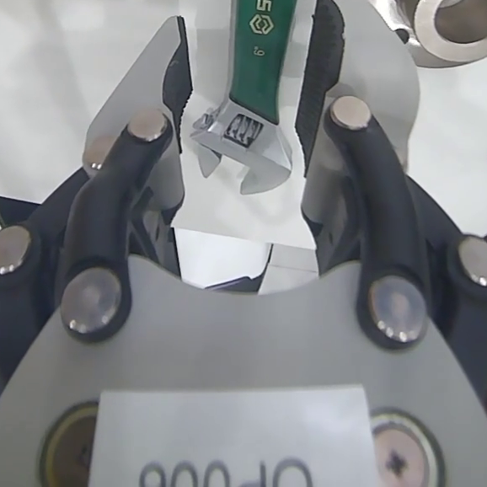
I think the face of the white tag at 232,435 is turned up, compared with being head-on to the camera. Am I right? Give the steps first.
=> Normal (right, down, forward): (0.00, -0.50, -0.87)
Result: yes
